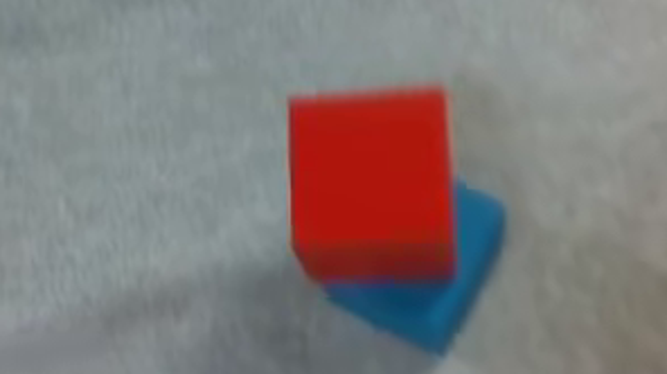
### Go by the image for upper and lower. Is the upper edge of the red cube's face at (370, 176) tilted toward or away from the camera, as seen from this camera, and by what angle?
Away from the camera by 18°

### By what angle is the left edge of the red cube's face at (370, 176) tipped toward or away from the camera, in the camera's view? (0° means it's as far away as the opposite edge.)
Away from the camera by 5°

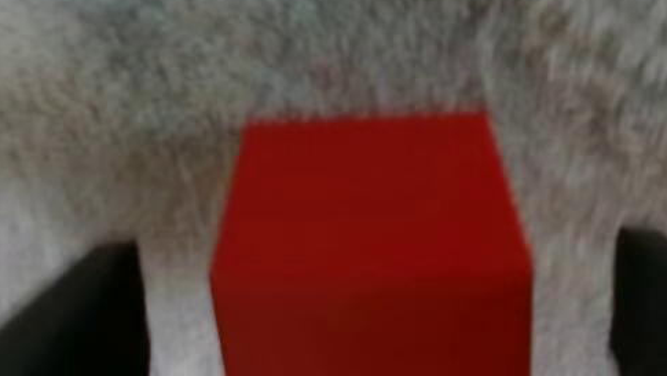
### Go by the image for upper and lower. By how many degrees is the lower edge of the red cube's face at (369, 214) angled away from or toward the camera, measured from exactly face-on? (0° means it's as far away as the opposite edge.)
Toward the camera by 55°

